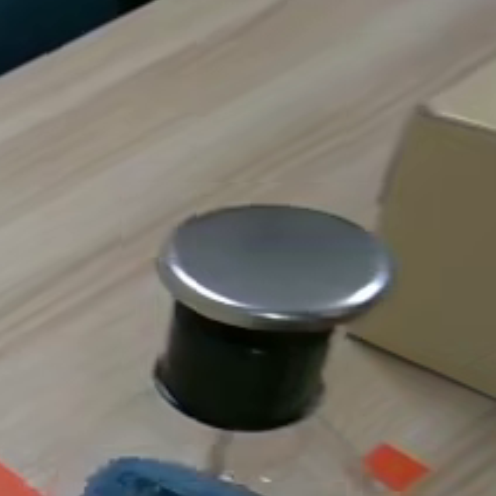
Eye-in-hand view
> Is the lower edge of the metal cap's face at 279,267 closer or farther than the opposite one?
closer
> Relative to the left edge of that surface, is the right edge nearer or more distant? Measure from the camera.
more distant
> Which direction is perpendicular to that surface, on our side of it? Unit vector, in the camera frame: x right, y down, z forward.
x=0.15, y=-0.82, z=-0.55
